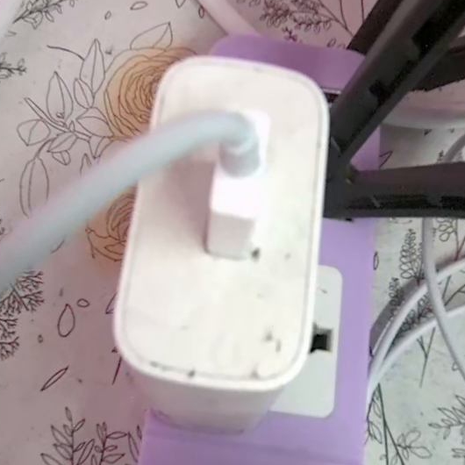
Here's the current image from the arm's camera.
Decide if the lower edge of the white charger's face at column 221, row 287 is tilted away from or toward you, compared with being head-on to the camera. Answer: toward
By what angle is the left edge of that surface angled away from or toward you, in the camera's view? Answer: away by 2°
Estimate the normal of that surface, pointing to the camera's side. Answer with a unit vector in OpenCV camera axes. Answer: [-0.01, -0.31, -0.95]
